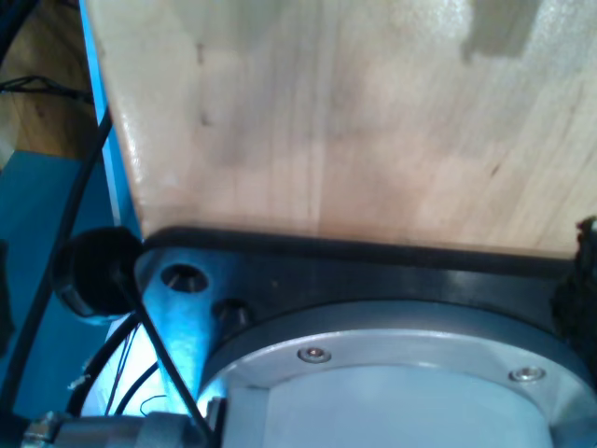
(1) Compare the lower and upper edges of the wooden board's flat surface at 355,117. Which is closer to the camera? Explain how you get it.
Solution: Normal (right, down, forward): [-0.07, 0.73, -0.68]
Result: upper
